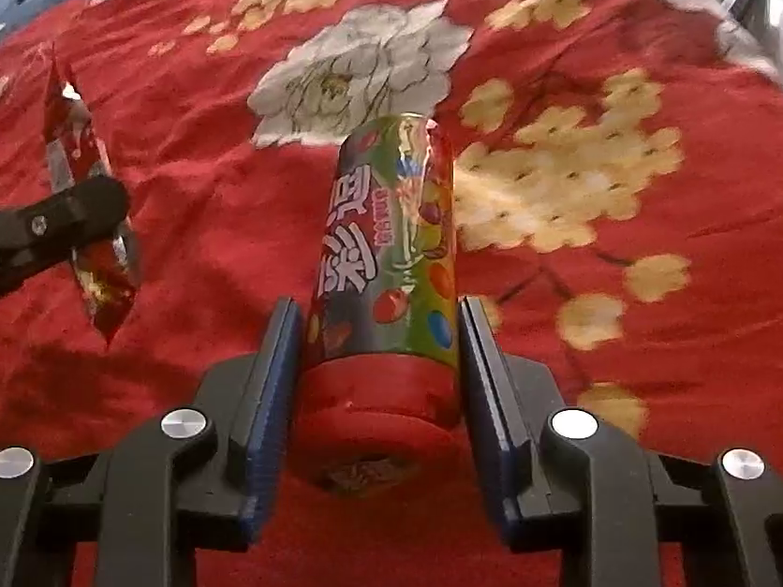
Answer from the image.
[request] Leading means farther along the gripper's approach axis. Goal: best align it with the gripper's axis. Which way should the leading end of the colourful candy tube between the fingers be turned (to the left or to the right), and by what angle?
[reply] turn it left by 5 degrees
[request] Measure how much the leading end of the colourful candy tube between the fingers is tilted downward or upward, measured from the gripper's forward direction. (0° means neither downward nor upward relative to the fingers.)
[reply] up by 26 degrees
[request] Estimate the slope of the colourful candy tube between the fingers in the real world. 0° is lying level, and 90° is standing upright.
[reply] 2 degrees
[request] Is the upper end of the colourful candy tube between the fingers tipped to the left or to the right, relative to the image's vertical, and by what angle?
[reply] right by 5 degrees
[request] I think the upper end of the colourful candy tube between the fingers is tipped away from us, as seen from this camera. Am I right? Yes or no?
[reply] yes
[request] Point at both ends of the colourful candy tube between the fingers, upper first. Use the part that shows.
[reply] x=402, y=112 and x=368, y=498
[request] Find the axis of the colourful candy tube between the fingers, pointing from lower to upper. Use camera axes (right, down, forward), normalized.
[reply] [0.06, -0.79, 0.60]
